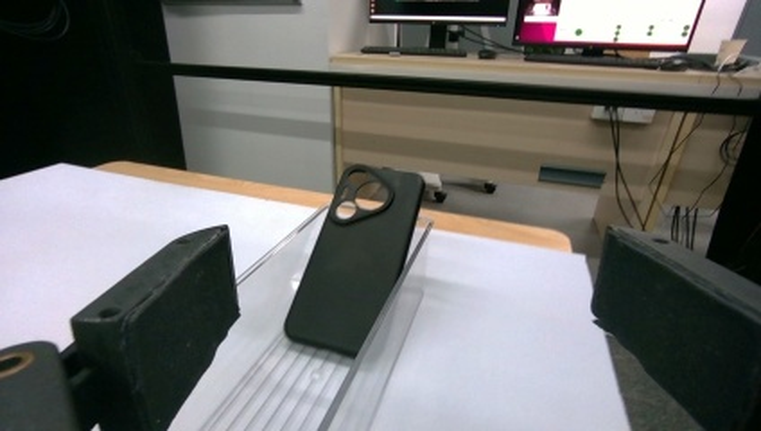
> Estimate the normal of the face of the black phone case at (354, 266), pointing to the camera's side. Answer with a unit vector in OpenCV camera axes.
[-0.17, -0.51, -0.85]
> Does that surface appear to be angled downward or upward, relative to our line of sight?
Upward
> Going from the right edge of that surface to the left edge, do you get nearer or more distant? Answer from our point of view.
More distant
